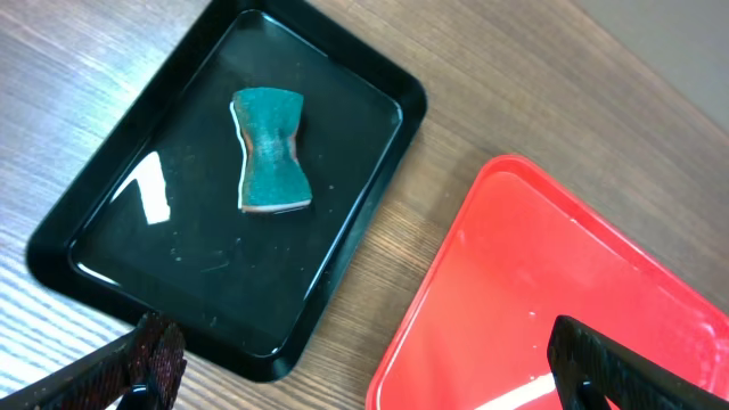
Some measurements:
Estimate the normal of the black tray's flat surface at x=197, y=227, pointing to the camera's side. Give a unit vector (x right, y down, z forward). (0.29, -0.11, -0.95)
